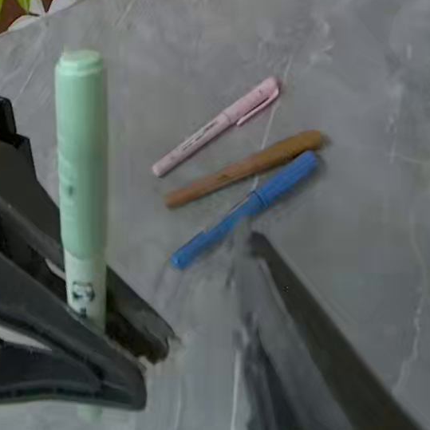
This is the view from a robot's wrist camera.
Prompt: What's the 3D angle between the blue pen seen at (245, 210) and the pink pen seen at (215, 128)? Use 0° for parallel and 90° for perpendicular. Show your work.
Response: Ends: right (317, 156); left (173, 265)
Axis, left to right (right, down, forward): (0.82, -0.56, 0.14)
Other ends: right (279, 84); left (152, 172)
Other axis, left to right: (0.82, -0.55, 0.17)
Result: 2 deg.

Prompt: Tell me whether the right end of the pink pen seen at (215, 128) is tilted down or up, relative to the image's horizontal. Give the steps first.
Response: Ends: right (279, 84); left (152, 172)
Result: Up.

